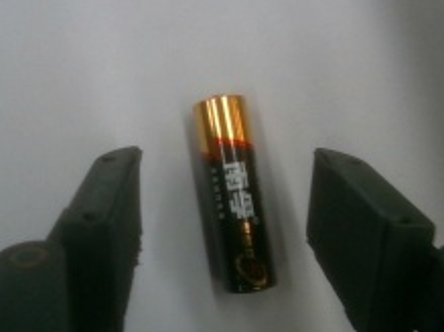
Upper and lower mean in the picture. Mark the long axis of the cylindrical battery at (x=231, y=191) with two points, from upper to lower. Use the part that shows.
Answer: (x=219, y=95) and (x=244, y=292)
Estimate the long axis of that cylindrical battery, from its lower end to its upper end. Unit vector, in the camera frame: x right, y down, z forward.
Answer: (-0.12, -0.99, 0.07)
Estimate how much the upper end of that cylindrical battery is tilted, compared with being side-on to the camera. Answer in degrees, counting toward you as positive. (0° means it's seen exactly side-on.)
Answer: 0
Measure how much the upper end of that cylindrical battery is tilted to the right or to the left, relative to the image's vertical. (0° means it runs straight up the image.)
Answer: left by 7 degrees
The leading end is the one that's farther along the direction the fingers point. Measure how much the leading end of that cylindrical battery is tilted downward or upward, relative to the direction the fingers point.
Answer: up by 66 degrees
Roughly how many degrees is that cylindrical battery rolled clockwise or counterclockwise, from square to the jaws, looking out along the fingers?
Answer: CCW by 7 degrees
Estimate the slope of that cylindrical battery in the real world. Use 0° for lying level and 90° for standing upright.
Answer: 0 degrees
